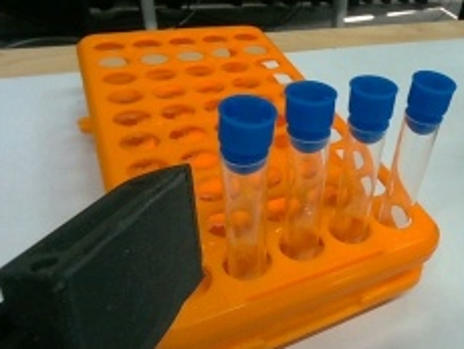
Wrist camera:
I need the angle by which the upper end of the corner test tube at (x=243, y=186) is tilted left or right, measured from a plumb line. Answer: 1° right
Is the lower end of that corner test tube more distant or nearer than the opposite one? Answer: more distant
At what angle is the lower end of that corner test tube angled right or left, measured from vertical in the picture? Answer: 0°
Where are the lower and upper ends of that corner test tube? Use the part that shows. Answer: (x=243, y=278) and (x=243, y=95)
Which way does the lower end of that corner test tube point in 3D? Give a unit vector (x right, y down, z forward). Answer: [0.02, 0.73, 0.69]
